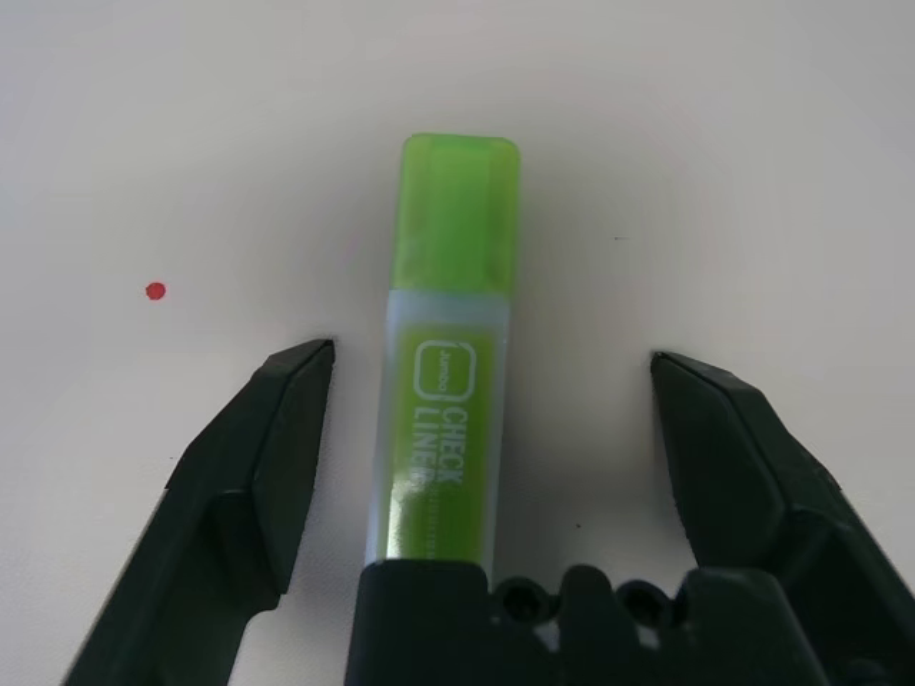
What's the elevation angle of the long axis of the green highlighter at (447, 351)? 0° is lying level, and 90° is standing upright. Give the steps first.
Ends: upper (471, 136); lower (423, 567)
Axis, lower to upper (right, down, forward): x=0.11, y=-0.99, z=0.09
Up: x=-0.02, y=-0.09, z=-1.00
Result: 0°
